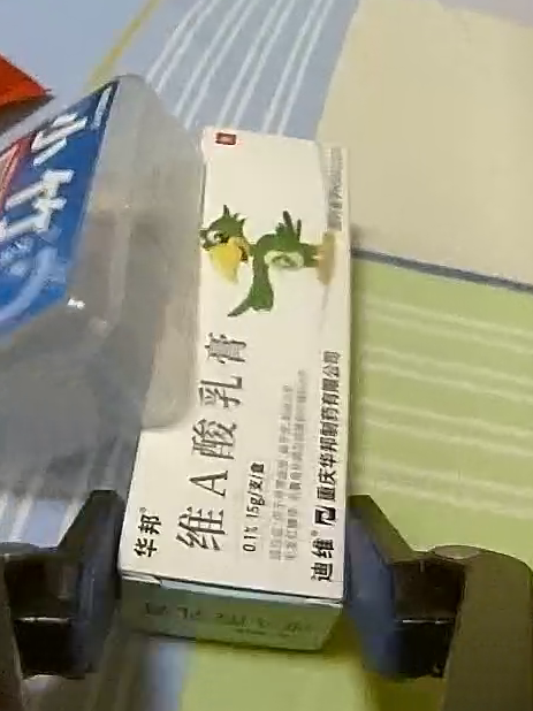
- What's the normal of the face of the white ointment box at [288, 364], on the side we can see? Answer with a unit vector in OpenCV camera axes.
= (0.18, -0.60, -0.78)
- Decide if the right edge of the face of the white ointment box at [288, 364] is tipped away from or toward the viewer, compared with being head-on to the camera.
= Away from the viewer
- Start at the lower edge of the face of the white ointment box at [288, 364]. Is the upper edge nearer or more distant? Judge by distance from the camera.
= More distant
